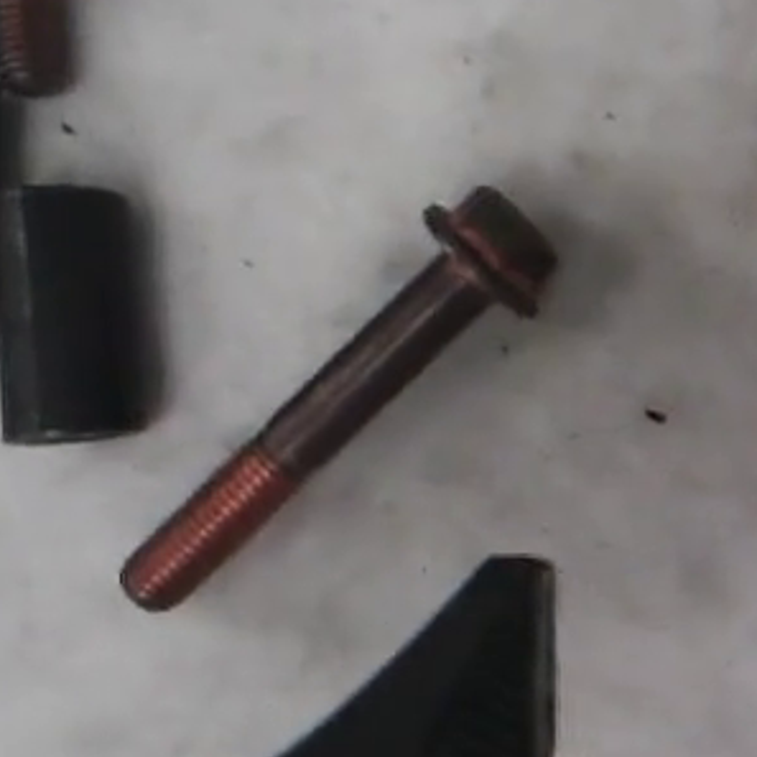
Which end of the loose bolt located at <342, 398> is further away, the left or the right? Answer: Left.
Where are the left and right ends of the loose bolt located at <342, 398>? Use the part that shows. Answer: <134, 601> and <526, 218>
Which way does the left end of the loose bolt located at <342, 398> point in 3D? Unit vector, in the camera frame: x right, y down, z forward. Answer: x=-0.69, y=0.70, z=0.16
